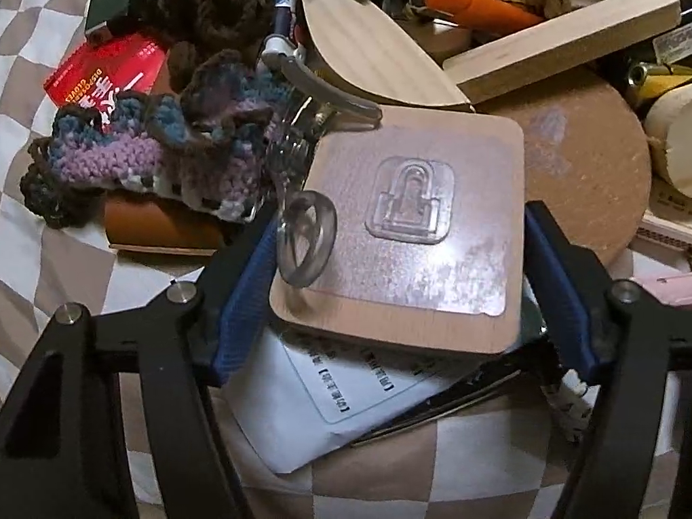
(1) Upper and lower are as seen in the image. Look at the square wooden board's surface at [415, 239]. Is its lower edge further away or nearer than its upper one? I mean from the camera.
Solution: nearer
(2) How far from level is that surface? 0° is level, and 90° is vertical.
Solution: 12°
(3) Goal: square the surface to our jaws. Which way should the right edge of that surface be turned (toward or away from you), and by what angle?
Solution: turn it 2° away from me
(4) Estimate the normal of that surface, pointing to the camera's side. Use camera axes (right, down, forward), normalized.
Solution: [-0.13, -0.35, -0.93]
